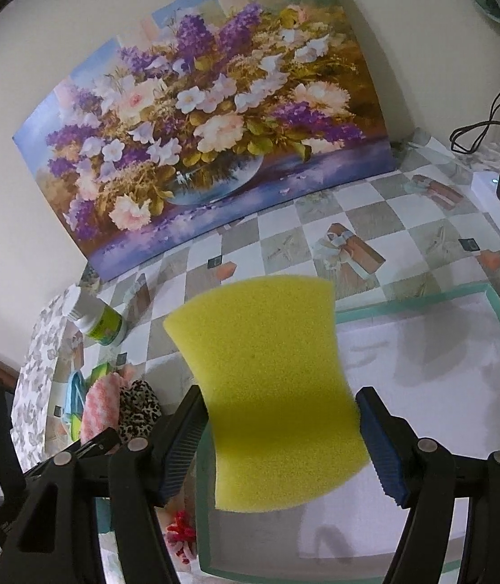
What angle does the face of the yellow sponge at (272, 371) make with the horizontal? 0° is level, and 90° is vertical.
32 degrees
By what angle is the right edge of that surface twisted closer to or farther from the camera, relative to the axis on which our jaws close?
farther by 7 degrees
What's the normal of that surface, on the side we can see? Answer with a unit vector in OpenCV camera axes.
x=0.03, y=-0.34, z=-0.94
